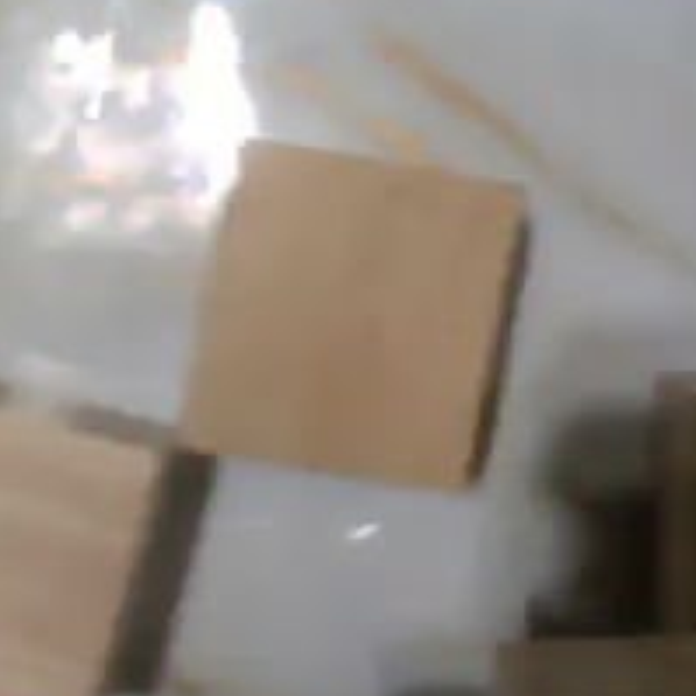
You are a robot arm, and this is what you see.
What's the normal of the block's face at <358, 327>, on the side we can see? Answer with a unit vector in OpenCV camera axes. x=-0.03, y=-0.07, z=-1.00
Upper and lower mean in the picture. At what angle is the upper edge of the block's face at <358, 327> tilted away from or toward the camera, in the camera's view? 5° away.
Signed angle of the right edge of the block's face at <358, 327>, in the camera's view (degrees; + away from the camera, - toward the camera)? -1
